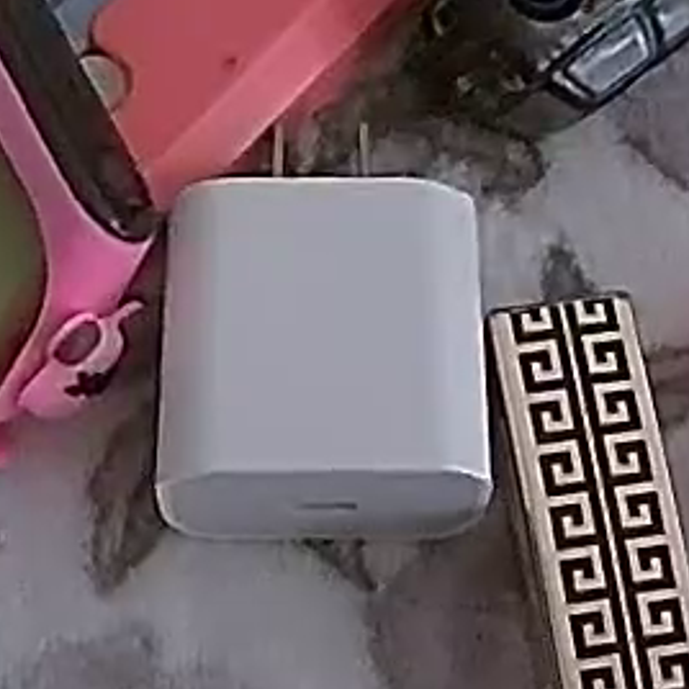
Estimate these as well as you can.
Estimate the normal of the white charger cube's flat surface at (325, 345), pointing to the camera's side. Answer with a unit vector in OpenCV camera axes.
x=0.02, y=-0.39, z=-0.92
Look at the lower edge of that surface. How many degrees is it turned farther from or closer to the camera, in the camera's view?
closer to the camera by 23°
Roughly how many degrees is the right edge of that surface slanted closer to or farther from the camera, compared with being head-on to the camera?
0°
